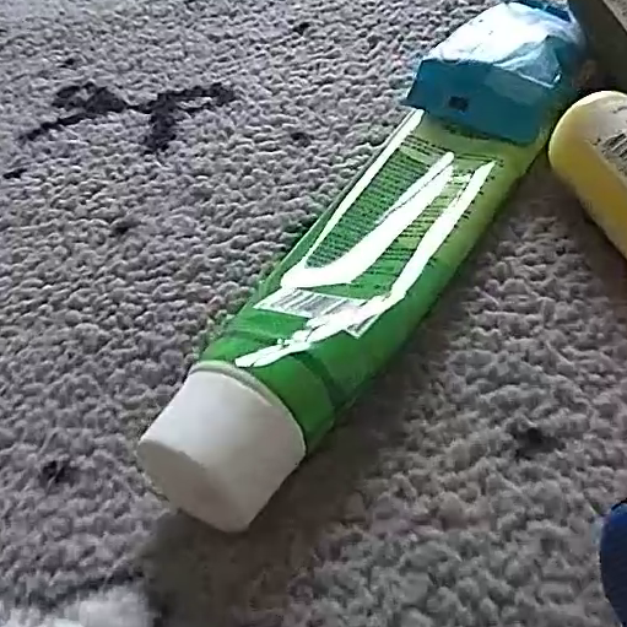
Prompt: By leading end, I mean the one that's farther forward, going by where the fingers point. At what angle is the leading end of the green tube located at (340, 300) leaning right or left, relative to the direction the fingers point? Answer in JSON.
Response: {"direction": "right", "degrees": 36}

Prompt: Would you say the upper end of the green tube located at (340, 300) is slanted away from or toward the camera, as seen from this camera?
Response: Away

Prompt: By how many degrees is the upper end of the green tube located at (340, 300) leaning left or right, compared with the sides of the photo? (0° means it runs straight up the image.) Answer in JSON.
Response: {"direction": "right", "degrees": 40}

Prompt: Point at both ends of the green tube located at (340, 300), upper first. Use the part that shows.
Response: (507, 97) and (171, 501)

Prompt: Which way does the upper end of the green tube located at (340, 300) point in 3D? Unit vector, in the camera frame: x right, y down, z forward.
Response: x=0.51, y=-0.60, z=0.61

